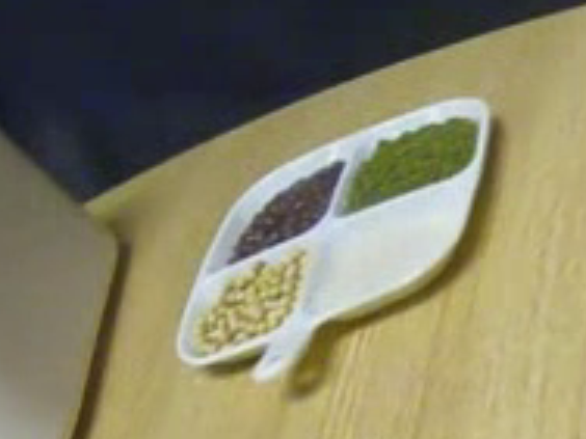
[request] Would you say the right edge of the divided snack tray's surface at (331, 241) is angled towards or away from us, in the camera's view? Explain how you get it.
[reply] Normal (right, down, forward): [-0.54, -0.70, -0.47]
Result: Towards.
